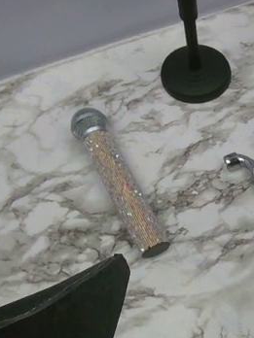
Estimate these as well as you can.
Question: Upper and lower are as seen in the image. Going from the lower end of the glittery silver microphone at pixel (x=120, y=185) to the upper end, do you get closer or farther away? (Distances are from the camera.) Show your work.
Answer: Ends: upper (x=81, y=109); lower (x=156, y=254)
Axis, lower to upper (right, down, forward): [-0.38, -0.77, 0.52]
Result: farther away

